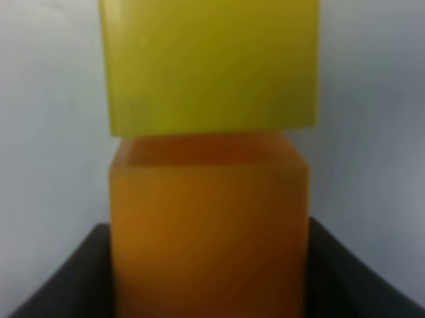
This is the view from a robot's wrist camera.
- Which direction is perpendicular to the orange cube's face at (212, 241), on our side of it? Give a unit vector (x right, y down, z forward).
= (0.10, 0.28, -0.95)
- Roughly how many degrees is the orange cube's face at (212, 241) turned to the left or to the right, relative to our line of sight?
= 6 degrees to the right
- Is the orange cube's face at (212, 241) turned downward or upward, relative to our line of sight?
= downward
